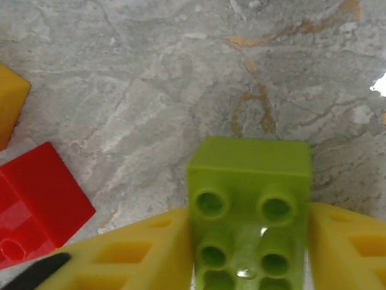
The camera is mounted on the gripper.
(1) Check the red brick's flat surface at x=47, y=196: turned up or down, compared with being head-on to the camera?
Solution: Up.
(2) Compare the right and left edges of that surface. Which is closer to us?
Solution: The left edge.
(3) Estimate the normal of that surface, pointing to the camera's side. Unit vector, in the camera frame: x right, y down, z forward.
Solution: [0.79, -0.26, -0.55]
